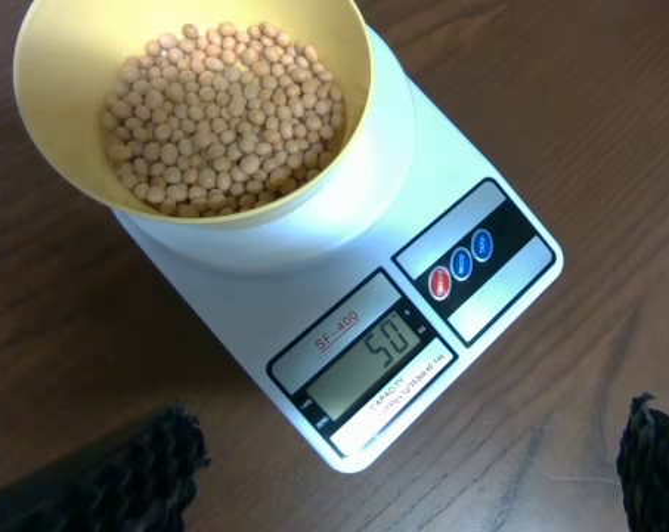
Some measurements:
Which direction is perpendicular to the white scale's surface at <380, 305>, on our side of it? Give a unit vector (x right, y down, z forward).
[0.06, -0.19, -0.98]
